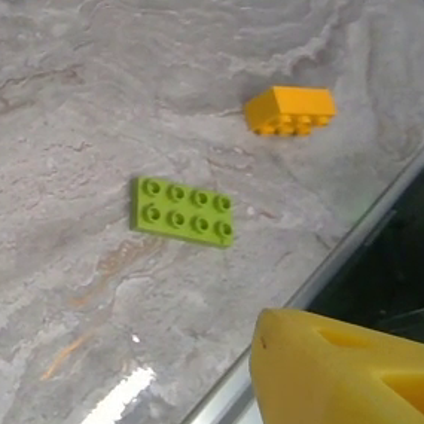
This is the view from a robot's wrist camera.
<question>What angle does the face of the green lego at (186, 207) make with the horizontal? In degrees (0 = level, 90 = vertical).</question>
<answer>3°.</answer>
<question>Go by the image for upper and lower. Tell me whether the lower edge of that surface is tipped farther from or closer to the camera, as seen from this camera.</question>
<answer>Closer.</answer>
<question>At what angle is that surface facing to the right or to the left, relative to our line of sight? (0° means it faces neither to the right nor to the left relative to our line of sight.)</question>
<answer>Right by 33°.</answer>
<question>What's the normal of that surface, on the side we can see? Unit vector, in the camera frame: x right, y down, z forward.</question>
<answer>[0.56, -0.23, -0.80]</answer>
